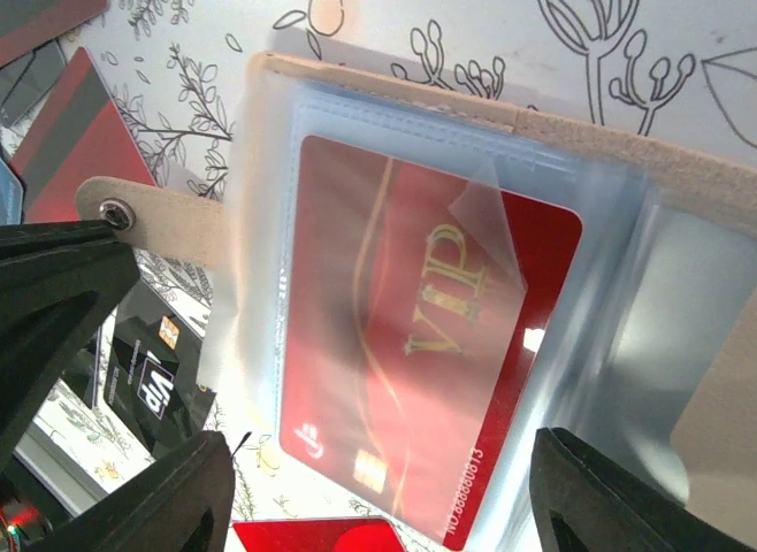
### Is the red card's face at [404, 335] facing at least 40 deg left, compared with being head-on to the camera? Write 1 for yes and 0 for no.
0

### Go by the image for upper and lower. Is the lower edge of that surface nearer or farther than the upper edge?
farther

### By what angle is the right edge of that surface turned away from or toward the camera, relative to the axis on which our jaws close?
28 deg toward

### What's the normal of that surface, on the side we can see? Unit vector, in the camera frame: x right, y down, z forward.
x=-0.49, y=0.32, z=-0.81

